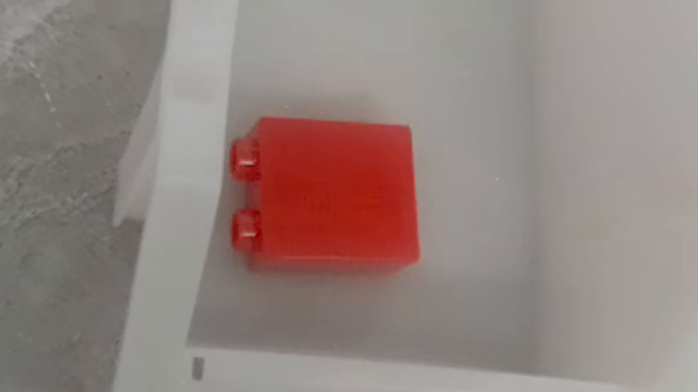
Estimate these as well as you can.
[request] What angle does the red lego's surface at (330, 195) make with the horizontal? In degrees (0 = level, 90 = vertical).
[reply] 1 degree
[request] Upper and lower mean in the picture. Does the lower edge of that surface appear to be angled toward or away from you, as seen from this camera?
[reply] toward me
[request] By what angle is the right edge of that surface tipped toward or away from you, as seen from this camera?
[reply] 18 degrees away from me
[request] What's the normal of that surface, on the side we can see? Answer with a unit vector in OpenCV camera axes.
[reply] (0.31, -0.23, -0.92)
